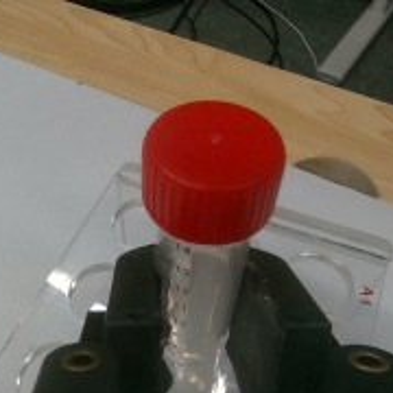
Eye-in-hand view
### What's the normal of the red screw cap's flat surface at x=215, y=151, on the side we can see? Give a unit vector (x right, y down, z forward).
[0.07, -0.65, -0.76]

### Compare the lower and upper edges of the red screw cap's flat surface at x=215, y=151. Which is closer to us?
Lower

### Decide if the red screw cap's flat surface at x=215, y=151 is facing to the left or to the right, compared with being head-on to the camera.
Right

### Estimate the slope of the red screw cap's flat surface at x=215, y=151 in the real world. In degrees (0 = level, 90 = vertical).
2°

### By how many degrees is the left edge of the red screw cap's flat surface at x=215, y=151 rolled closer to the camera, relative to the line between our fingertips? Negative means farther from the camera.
-1

